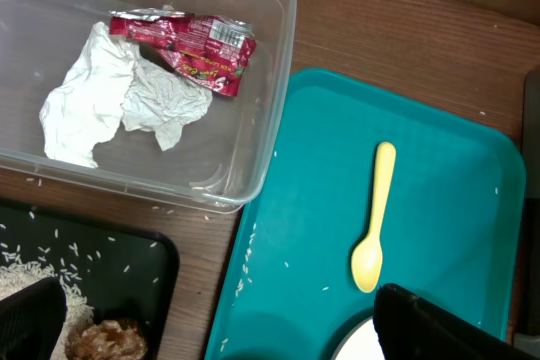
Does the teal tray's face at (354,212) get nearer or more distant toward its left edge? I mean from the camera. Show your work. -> Normal (right, down, forward): x=0.29, y=-0.13, z=-0.95
Result: nearer
